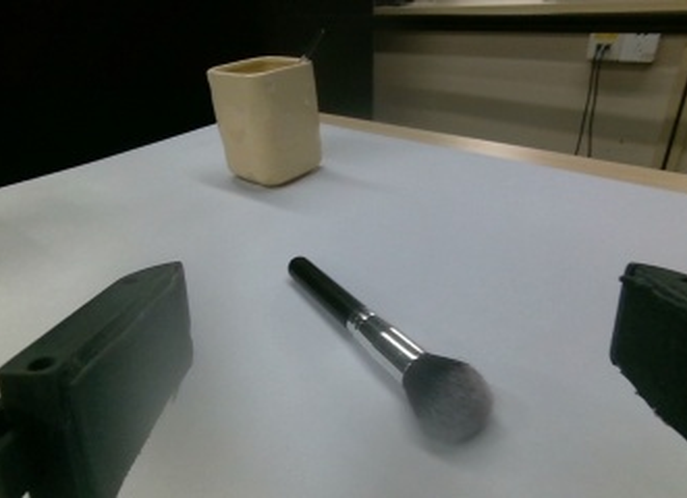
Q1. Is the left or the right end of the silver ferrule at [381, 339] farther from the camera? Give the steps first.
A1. Ends: left [351, 314]; right [412, 366]
Axis, right to left (right, down, forward): [-0.54, -0.37, 0.75]
Result: the left end

